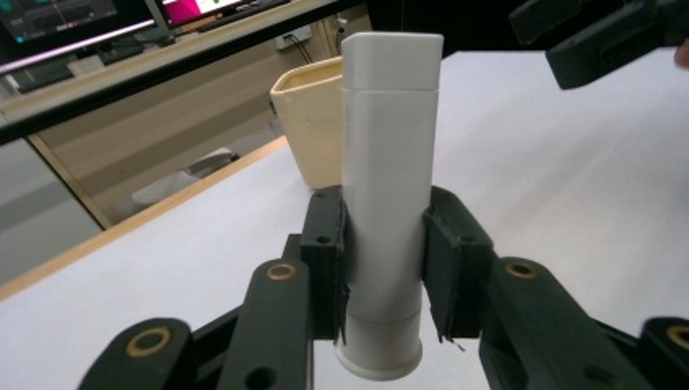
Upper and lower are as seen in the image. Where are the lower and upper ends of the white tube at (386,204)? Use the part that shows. (382,380) and (390,32)
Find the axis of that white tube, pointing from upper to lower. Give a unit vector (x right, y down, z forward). x=0.01, y=0.97, z=0.25
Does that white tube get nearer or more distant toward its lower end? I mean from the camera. More distant
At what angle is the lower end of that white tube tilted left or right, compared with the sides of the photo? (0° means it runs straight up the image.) 1 degree left
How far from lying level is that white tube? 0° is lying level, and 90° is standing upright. 66 degrees
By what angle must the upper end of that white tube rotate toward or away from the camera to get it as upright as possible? Turn it 18 degrees toward the camera
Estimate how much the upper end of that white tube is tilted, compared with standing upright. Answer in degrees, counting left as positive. -17
